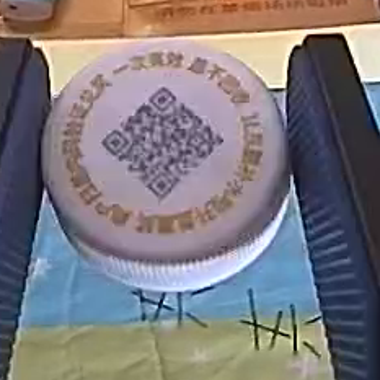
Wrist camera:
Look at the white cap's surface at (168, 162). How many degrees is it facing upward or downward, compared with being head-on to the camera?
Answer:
Up by 20°.
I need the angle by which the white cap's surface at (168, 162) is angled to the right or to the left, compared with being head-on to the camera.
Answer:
Left by 3°.
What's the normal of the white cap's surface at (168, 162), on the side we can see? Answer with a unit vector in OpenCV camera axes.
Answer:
(-0.02, -0.31, -0.95)
